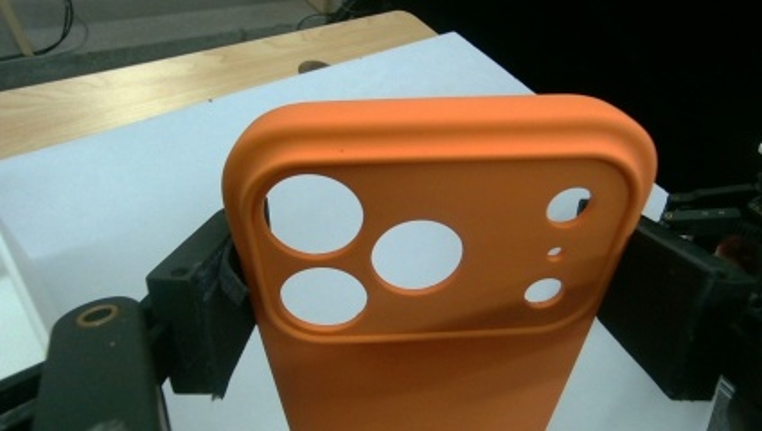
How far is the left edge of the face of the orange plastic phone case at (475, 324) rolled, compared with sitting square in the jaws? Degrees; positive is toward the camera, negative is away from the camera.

2

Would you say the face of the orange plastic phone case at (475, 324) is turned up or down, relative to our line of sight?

down

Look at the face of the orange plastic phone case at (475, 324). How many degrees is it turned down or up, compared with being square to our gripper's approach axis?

12 deg down

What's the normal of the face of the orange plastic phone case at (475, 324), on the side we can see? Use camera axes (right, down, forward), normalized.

(0.04, 0.49, -0.87)

